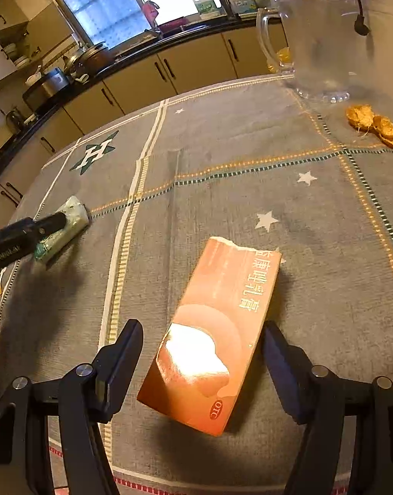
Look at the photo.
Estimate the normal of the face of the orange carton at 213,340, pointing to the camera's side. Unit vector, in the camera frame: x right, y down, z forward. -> [-0.28, -0.53, -0.80]
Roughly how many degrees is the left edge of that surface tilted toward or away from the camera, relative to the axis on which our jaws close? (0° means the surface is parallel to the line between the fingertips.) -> 16° away from the camera
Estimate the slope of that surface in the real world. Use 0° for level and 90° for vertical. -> 3°
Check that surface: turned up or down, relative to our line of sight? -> up
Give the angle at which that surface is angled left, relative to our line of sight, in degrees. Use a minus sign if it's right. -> 13
